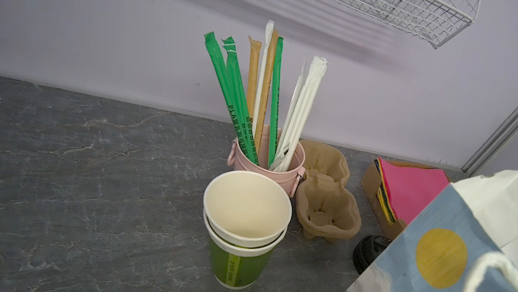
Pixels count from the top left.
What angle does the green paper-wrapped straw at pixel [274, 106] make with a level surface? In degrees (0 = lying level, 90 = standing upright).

58 degrees

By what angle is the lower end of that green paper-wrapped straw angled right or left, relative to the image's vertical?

left by 3 degrees

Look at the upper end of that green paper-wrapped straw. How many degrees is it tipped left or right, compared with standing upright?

left by 13 degrees

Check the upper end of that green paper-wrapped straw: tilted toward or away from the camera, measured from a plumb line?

away

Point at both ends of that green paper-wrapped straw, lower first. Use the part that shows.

[271, 166] and [278, 36]

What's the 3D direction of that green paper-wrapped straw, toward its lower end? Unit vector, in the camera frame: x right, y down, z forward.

x=-0.07, y=0.99, z=0.08

